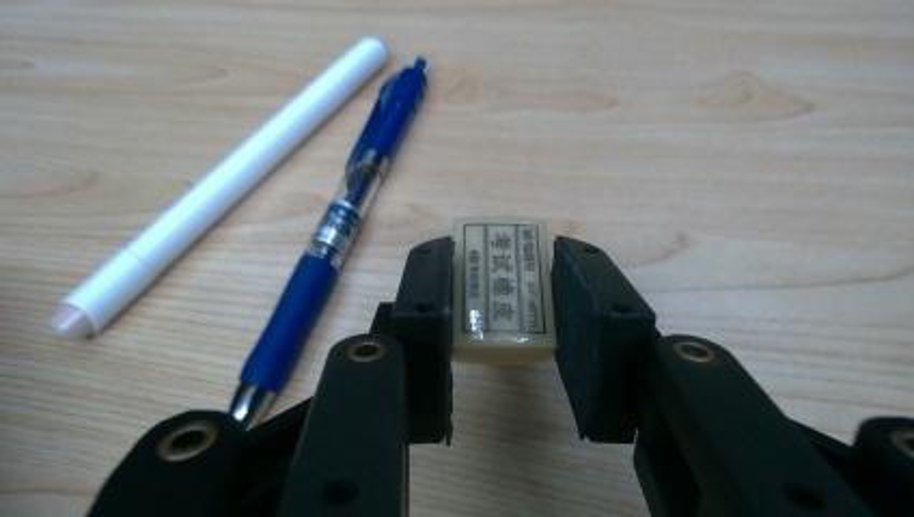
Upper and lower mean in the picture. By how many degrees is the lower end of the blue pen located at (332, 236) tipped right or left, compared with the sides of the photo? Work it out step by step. Ends: lower (243, 424); upper (418, 57)
Result: Left by 26 degrees.
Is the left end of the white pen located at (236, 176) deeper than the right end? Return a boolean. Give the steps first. Ends: left (66, 334); right (381, 42)
Axis, right to left (right, down, forward): x=-0.56, y=0.74, z=-0.37
Result: False
